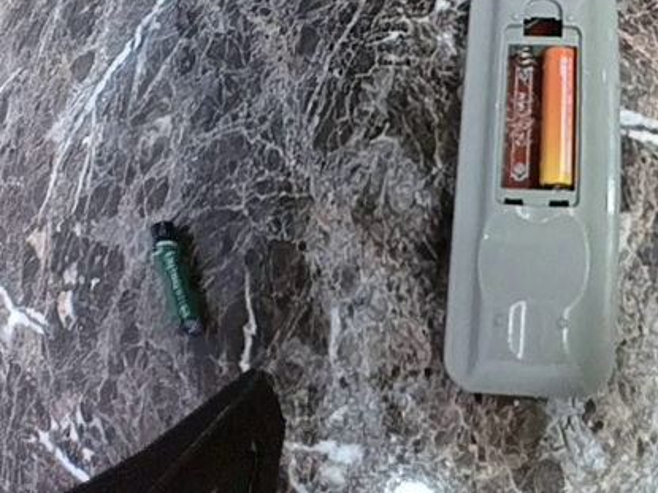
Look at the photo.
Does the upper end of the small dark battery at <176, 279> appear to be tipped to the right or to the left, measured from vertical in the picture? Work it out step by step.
Ends: upper <159, 223>; lower <194, 335>
Result: Left.
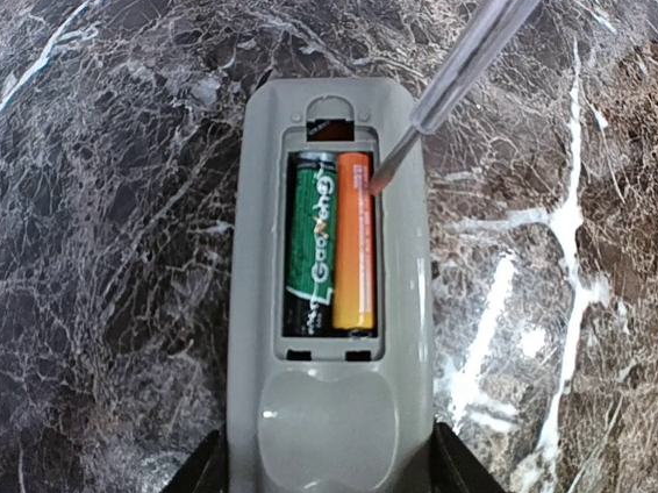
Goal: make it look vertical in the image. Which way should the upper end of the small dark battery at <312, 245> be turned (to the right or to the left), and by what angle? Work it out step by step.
Ends: upper <321, 152>; lower <304, 337>
Result: Turn it left by 5°.
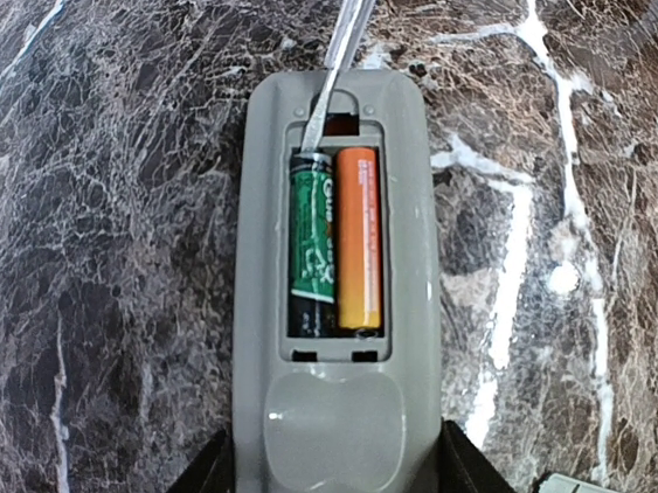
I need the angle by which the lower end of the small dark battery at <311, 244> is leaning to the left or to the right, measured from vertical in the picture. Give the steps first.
Ends: lower <313, 337>; upper <310, 152>
Result: Right by 1°.
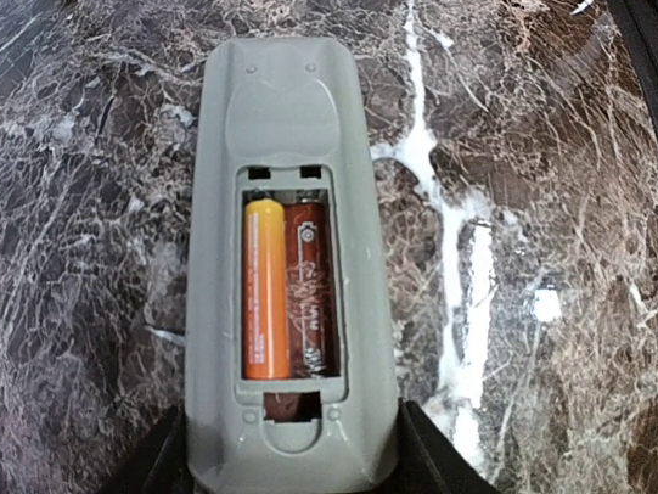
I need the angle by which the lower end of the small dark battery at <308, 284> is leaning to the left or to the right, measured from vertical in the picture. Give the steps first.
Ends: lower <312, 377>; upper <304, 192>
Result: Right by 3°.
